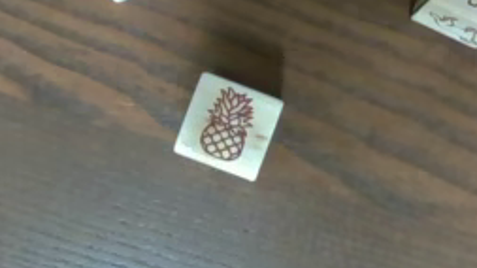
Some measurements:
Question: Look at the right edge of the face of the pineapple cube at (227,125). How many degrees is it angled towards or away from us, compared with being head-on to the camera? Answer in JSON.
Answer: {"direction": "towards", "degrees": 1}

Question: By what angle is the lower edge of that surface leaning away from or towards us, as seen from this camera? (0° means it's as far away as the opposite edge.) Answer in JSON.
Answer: {"direction": "towards", "degrees": 4}

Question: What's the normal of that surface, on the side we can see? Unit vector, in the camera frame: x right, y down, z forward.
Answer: x=0.00, y=-0.05, z=-1.00

